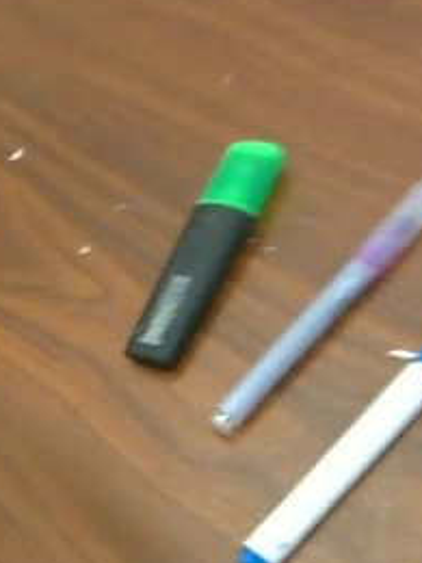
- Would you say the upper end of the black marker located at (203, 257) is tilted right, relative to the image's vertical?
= Yes.
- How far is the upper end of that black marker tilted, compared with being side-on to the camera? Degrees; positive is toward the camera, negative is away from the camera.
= -23
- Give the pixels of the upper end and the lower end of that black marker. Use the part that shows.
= (265, 140) and (146, 364)
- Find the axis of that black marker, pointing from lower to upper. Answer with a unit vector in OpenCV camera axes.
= x=0.40, y=-0.84, z=0.37
